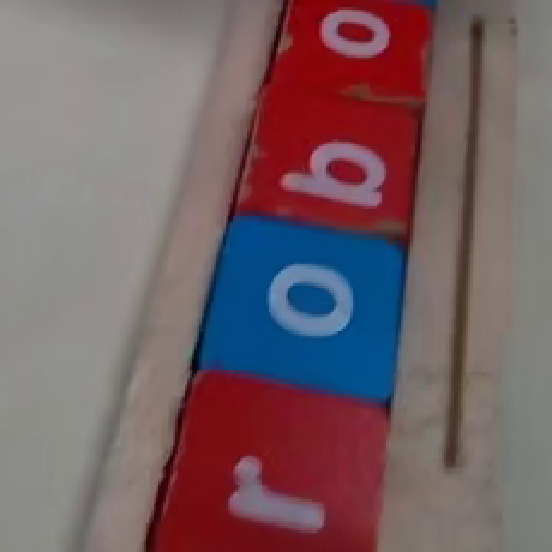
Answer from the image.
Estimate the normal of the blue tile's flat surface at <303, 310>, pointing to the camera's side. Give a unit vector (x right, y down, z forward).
x=0.09, y=-0.55, z=-0.83
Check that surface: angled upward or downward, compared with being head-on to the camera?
Upward
